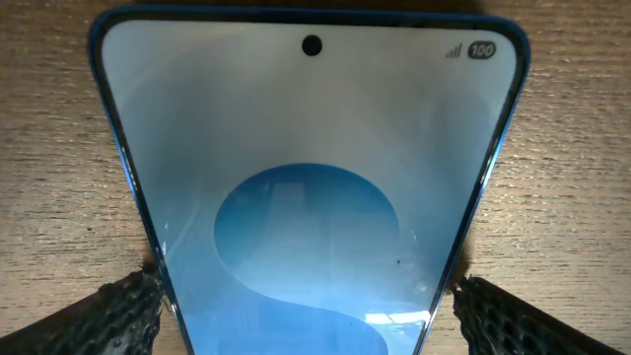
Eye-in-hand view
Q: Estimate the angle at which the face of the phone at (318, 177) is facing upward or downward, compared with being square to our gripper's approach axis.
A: 6 deg downward
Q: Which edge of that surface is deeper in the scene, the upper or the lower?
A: the lower edge
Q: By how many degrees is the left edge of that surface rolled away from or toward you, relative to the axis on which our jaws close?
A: 2 deg toward me
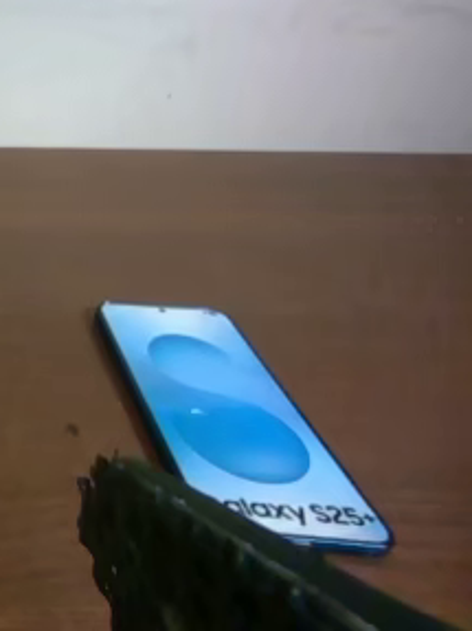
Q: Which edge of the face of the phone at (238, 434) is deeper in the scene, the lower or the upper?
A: the upper edge
